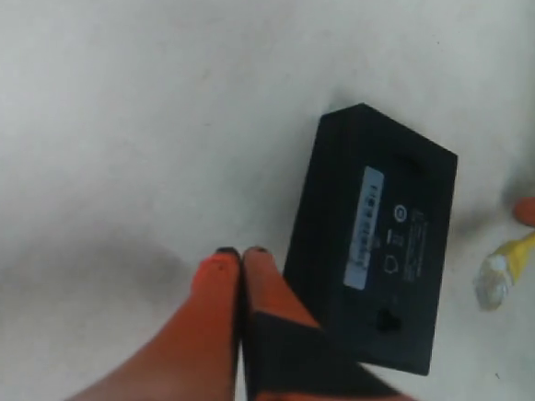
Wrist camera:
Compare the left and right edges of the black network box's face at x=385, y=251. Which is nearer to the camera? the left edge
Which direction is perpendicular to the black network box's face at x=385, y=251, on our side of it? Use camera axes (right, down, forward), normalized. x=0.55, y=-0.05, z=-0.83
